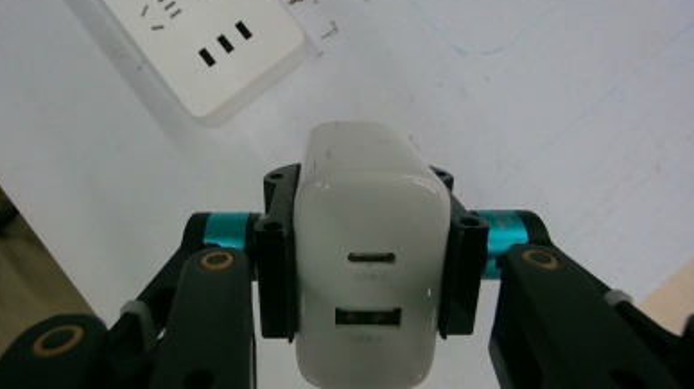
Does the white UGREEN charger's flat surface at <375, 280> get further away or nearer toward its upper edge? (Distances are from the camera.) nearer
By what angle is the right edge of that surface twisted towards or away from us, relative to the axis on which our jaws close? 1° towards
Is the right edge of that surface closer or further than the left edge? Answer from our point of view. further
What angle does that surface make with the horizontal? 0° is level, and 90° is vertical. 22°
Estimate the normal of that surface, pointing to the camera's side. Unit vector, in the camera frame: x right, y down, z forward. [0.07, 0.36, -0.93]
